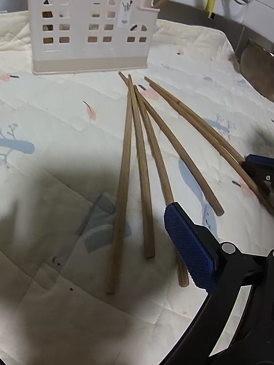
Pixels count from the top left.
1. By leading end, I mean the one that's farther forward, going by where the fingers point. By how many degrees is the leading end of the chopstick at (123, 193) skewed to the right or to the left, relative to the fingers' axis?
13 degrees right.
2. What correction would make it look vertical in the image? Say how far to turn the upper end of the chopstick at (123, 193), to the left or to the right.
Turn it 6 degrees left.
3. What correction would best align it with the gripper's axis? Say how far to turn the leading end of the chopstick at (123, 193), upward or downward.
Turn it 33 degrees down.
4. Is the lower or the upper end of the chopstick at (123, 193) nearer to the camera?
Lower.
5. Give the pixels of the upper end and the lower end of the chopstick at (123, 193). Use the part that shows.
(129, 90) and (109, 294)
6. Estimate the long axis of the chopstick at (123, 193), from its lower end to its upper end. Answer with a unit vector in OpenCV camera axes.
[0.03, -0.84, 0.54]
